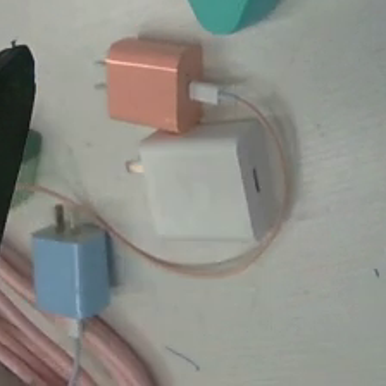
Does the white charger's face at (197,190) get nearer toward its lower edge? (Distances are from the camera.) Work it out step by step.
Normal (right, down, forward): [-0.46, 0.38, -0.80]
Result: no
